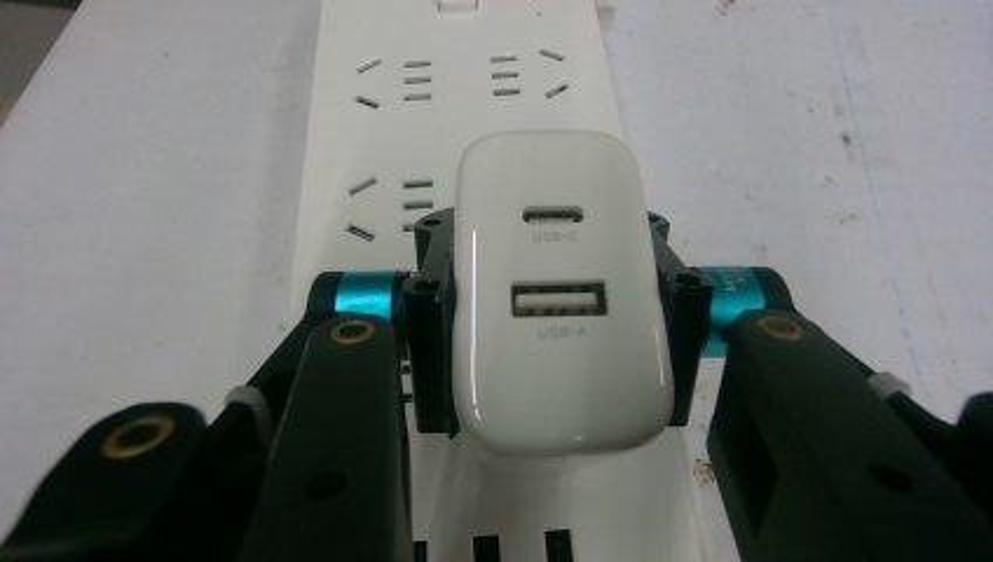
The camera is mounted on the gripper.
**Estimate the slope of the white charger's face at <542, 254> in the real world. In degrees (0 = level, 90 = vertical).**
3°

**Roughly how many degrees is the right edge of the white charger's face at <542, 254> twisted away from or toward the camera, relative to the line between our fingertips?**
toward the camera by 1°

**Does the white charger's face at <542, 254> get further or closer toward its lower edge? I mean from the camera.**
closer

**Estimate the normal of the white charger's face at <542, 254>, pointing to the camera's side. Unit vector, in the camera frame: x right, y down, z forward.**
(-0.01, -0.35, -0.94)

